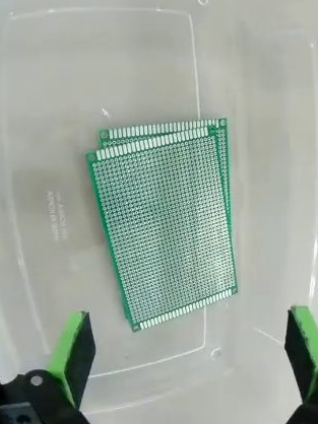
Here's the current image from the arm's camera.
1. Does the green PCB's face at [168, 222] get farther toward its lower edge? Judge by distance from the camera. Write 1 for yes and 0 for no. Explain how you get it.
Normal (right, down, forward): (0.31, 0.24, -0.92)
Result: 1
